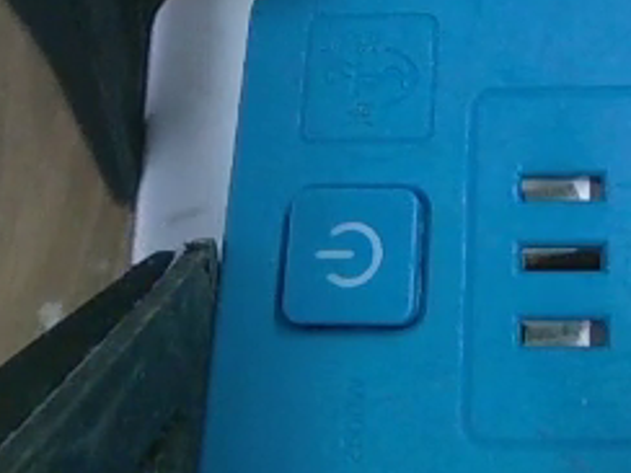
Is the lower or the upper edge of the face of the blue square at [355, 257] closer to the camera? lower
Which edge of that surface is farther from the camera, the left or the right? left
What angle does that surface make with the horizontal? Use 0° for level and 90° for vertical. 3°
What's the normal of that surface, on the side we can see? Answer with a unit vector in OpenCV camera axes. (-0.23, -0.22, -0.95)
